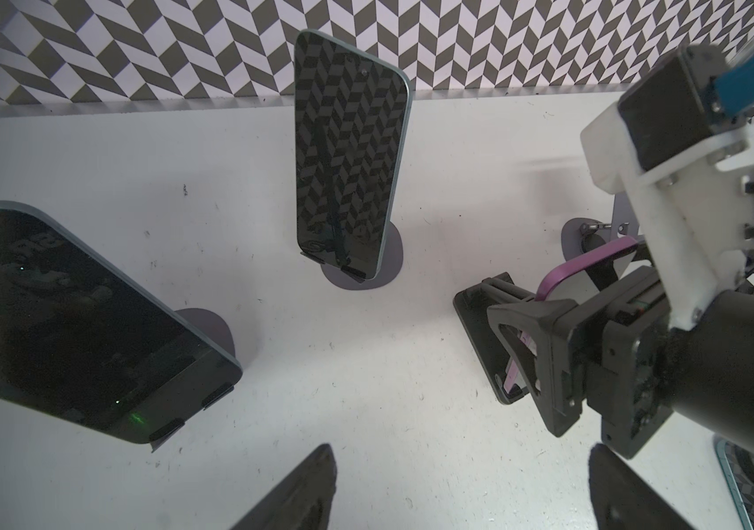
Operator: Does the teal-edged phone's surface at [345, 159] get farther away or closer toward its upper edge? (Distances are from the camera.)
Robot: closer
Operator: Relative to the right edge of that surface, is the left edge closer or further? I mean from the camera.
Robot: further
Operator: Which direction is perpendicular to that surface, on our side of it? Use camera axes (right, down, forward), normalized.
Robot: x=-0.40, y=0.53, z=-0.75
